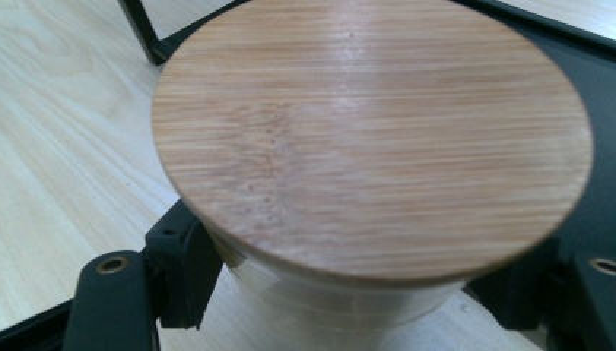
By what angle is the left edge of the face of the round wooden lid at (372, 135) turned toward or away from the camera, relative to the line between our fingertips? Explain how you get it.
Normal (right, down, forward): (0.01, -0.51, -0.86)
Line between the fingertips: (1.00, 0.01, 0.01)
Result: 0°
